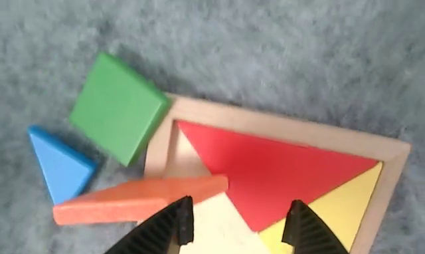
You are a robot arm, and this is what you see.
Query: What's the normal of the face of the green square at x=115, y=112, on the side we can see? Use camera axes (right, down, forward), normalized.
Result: [-0.11, 0.17, -0.98]
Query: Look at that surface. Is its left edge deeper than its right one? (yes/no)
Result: yes
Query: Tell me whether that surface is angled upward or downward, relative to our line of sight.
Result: downward
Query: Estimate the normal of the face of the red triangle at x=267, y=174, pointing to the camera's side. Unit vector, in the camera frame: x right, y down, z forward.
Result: [-0.06, 0.24, -0.97]
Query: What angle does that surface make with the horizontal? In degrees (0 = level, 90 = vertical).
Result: 4 degrees
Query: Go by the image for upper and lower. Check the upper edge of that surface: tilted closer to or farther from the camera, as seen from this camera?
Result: closer to the camera
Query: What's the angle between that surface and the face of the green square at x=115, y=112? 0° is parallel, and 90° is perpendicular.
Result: 5 degrees
